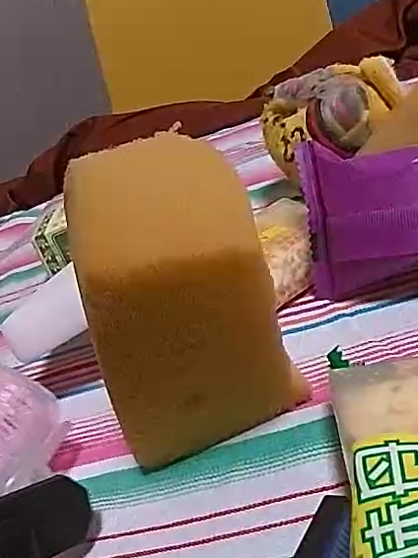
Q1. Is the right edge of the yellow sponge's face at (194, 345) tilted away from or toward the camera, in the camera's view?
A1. away

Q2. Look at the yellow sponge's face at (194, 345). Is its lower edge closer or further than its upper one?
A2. further

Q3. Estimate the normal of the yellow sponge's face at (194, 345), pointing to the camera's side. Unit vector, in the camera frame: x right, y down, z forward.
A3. (0.20, 0.66, -0.72)

